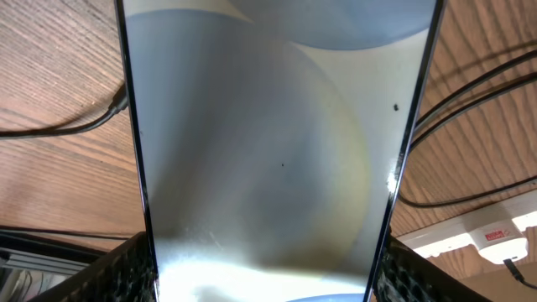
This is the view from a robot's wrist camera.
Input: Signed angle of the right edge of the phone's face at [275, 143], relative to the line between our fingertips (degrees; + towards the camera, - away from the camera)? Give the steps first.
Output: Normal (right, down, forward): [-0.02, 0.36, -0.93]
Line between the fingertips: [1.00, 0.01, 0.00]
Result: 1
